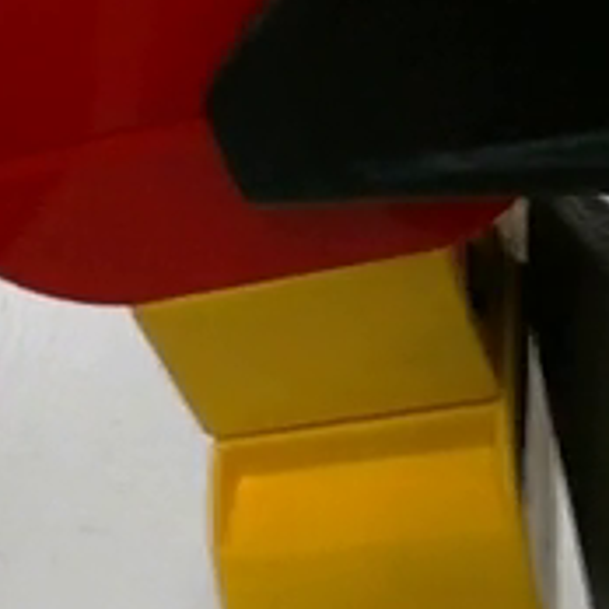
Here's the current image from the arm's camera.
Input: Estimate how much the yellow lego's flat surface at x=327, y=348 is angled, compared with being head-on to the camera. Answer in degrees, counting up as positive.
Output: -44
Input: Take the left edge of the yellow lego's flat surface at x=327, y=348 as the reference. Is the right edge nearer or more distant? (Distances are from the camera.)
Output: nearer
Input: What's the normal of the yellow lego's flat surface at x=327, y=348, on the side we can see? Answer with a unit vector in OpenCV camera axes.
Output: x=-0.12, y=0.66, z=-0.74
